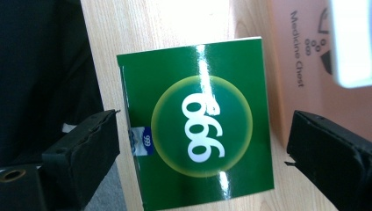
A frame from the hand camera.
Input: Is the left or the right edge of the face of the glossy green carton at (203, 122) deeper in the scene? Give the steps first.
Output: Normal (right, down, forward): x=0.08, y=0.10, z=-0.99
Result: Right
